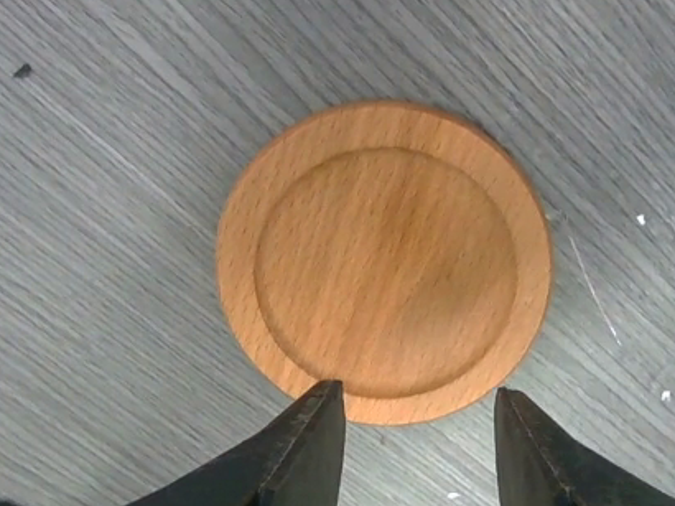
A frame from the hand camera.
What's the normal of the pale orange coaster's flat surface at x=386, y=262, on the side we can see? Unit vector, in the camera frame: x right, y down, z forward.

x=-0.11, y=0.27, z=-0.96

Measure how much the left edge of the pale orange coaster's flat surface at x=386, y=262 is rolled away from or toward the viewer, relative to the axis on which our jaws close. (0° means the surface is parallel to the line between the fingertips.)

Toward by 1°

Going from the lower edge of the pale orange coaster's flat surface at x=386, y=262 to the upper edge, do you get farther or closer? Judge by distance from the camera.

Closer

